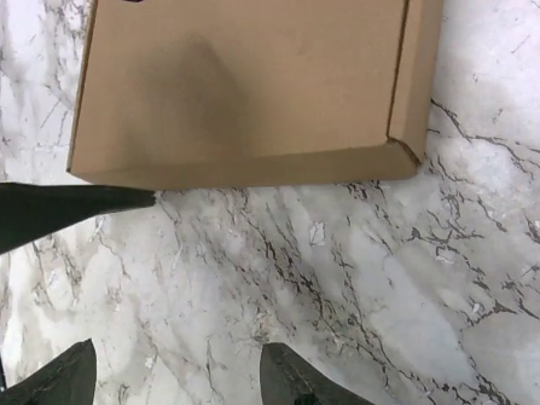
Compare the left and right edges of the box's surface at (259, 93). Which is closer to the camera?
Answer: Right
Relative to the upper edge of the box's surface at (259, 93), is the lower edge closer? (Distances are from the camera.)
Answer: Yes
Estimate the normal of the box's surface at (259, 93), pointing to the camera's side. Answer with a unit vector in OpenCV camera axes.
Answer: [-0.51, -0.23, -0.83]
